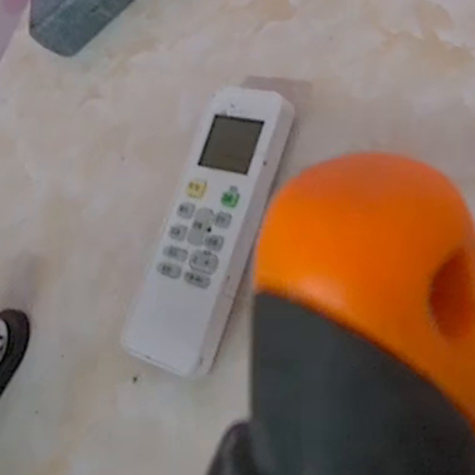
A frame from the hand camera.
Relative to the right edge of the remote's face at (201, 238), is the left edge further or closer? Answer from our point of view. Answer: Further
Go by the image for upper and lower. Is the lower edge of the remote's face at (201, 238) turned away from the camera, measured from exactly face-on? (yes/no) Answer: No
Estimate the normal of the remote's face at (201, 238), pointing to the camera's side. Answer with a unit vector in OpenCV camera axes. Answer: [-0.63, -0.28, -0.73]
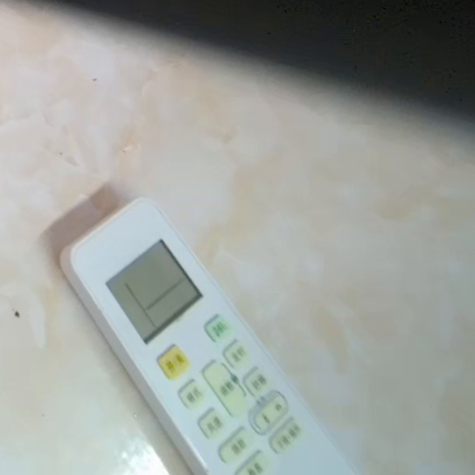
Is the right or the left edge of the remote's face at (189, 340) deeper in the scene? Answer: Right
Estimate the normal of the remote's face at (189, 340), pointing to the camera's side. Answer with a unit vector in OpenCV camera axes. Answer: [0.56, -0.16, -0.81]
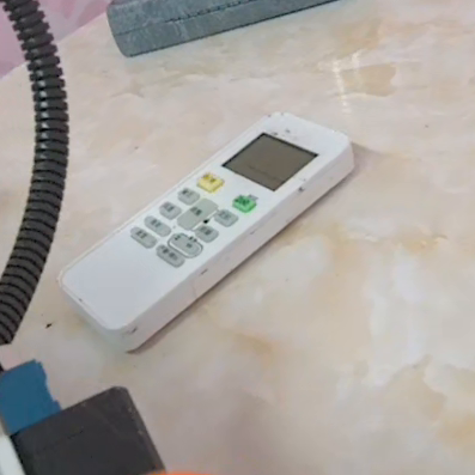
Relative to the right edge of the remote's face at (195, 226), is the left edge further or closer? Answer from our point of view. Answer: Further
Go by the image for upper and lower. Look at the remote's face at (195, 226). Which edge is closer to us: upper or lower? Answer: Lower
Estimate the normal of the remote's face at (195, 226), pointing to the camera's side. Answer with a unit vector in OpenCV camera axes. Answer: [-0.26, -0.75, -0.61]
